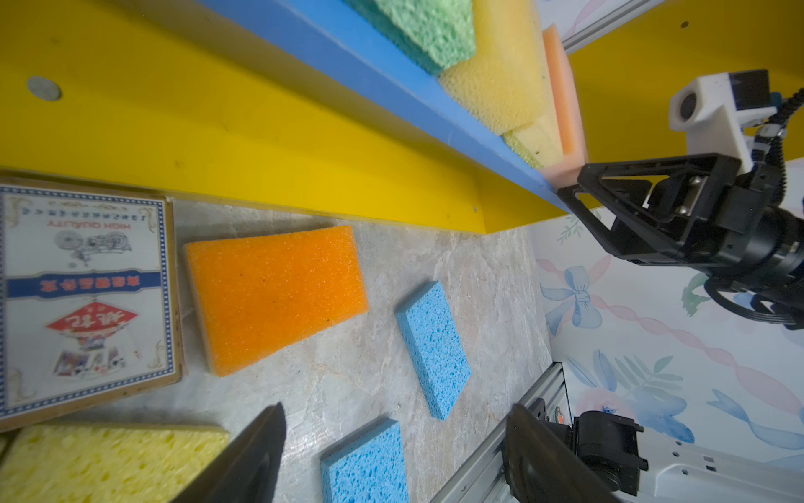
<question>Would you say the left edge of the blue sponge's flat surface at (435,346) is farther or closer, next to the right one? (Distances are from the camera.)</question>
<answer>closer</answer>
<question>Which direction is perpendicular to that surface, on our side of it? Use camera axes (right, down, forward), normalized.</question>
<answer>x=0.75, y=-0.18, z=-0.63</answer>
